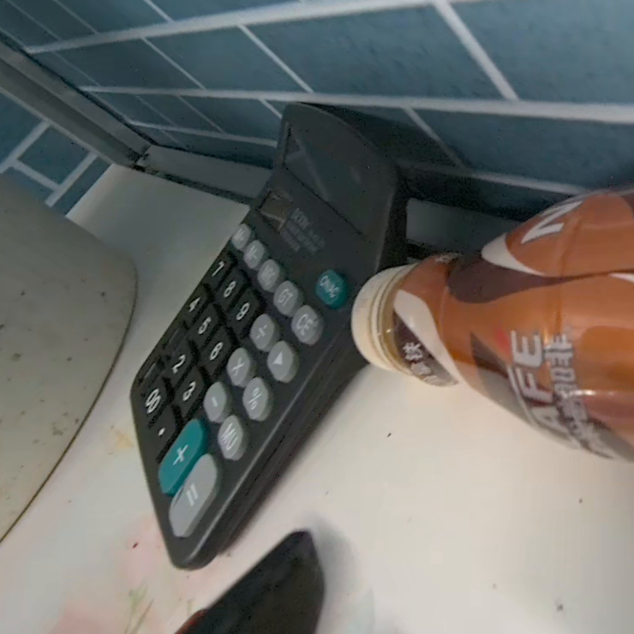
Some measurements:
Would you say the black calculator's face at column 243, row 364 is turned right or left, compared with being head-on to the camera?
left
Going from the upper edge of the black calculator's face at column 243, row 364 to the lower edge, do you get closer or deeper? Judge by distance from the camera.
closer
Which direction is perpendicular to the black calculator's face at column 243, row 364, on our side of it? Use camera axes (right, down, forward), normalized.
[-0.78, -0.35, -0.51]
